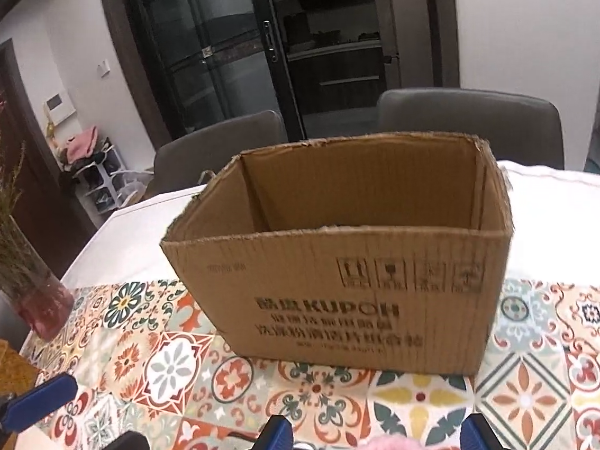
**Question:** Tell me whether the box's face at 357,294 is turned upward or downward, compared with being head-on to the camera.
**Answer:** Down

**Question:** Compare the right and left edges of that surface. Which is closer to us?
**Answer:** Right

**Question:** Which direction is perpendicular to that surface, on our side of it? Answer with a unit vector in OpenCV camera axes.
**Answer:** (-0.31, 0.60, -0.73)

